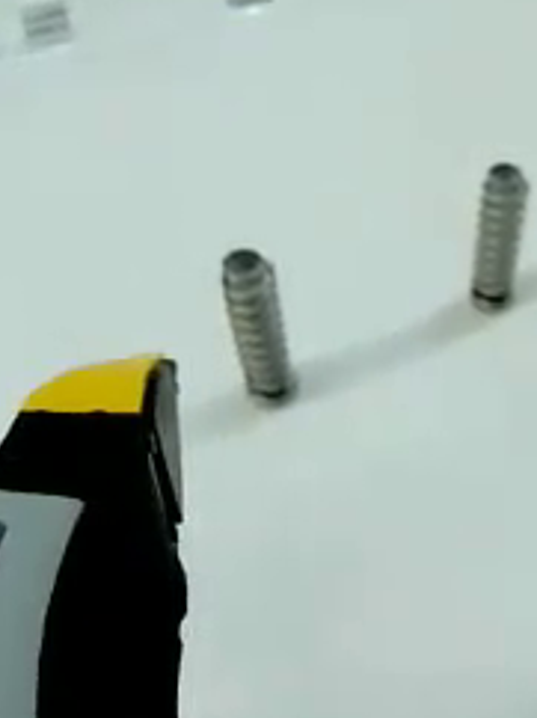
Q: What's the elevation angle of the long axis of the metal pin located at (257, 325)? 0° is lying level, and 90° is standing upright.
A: 88°
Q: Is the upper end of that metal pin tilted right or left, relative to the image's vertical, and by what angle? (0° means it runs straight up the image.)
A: left by 12°
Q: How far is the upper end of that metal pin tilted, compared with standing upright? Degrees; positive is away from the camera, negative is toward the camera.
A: 2
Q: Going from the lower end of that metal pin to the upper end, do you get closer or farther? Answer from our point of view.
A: closer
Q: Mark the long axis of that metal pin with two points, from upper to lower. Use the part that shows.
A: (243, 249) and (274, 400)
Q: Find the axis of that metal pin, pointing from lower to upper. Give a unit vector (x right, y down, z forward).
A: [-0.12, -0.64, -0.76]
